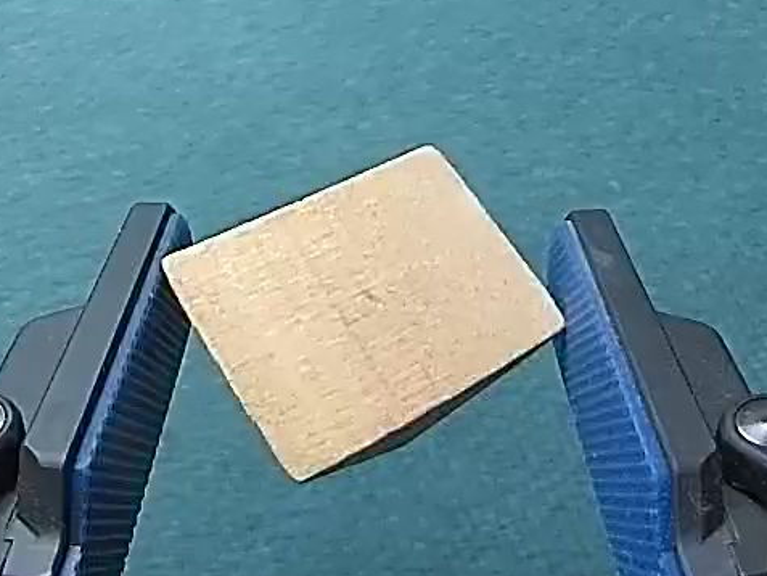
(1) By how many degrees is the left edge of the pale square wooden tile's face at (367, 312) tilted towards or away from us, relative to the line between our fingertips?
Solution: towards us by 5°
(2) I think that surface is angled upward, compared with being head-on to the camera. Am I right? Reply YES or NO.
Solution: YES
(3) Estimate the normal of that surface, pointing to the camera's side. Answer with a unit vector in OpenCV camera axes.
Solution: [0.12, -0.43, -0.90]
